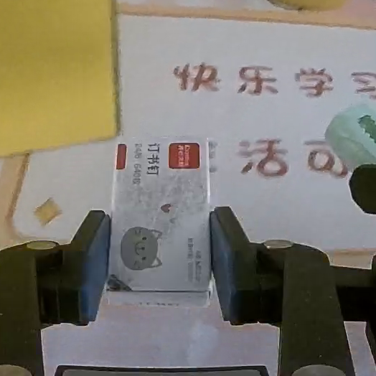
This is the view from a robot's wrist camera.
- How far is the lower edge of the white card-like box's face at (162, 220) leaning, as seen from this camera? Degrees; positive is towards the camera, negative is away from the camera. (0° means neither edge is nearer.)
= 27
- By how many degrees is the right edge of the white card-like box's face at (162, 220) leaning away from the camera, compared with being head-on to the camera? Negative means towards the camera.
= -4
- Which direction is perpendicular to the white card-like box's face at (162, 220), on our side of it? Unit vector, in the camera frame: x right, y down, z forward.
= (-0.03, -0.51, -0.86)
